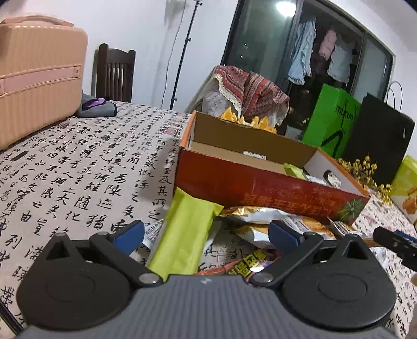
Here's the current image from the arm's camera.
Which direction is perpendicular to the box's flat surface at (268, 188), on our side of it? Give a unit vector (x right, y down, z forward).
[-0.01, 0.50, -0.87]
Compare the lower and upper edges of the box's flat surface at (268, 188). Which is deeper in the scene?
lower
